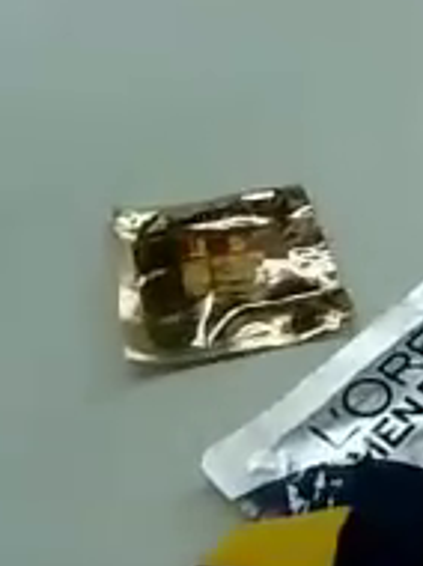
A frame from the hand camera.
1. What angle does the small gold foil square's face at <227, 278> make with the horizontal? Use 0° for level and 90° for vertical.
0 degrees
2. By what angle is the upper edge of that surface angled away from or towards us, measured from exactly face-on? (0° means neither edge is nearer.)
away by 44 degrees
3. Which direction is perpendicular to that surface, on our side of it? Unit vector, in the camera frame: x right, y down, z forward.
[-0.08, -0.69, -0.72]
